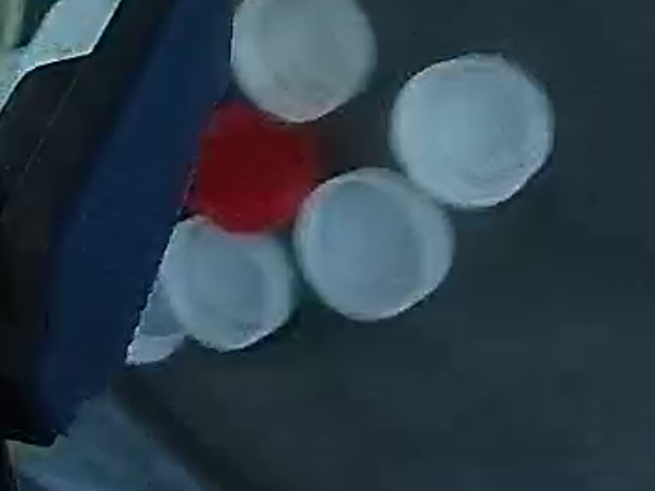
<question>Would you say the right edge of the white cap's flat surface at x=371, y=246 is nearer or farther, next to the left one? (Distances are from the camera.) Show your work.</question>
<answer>Normal (right, down, forward): x=-0.42, y=0.36, z=-0.83
Result: Nearer.</answer>
